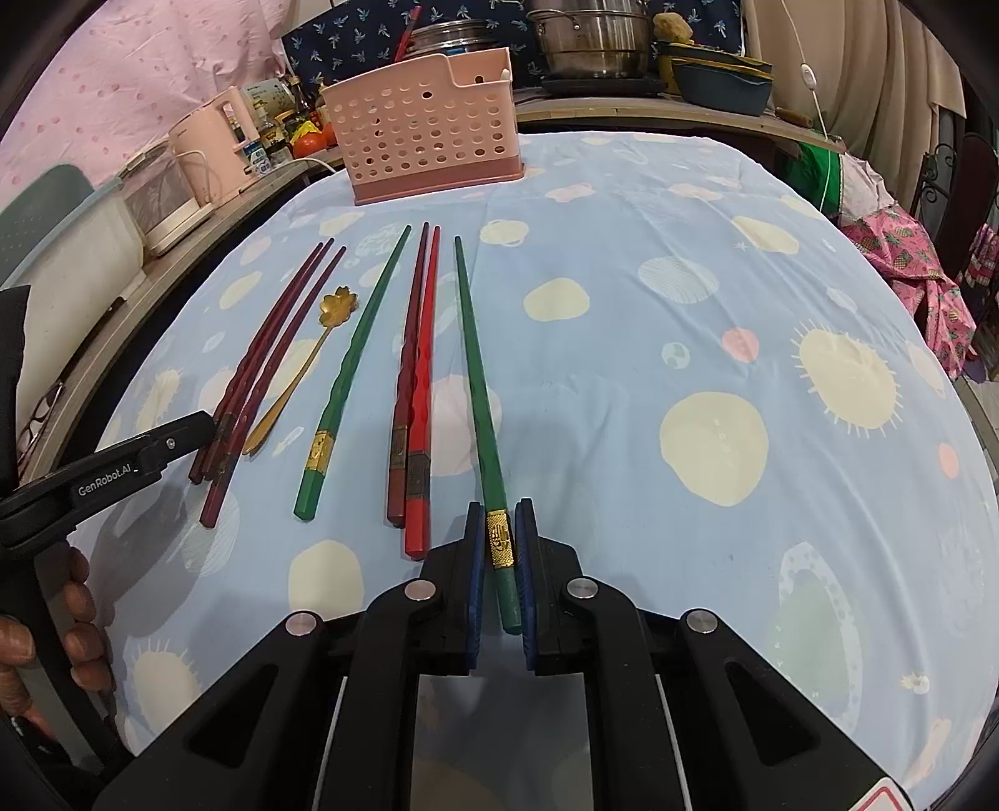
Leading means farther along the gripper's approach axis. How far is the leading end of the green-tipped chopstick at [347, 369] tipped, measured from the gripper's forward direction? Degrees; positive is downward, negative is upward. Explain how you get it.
Ends: upper [409, 226]; lower [302, 519]
Axis, lower to upper (right, down, forward): [0.01, -0.78, 0.63]
Fingers: [0.01, -0.22, 0.98]
Result: -38
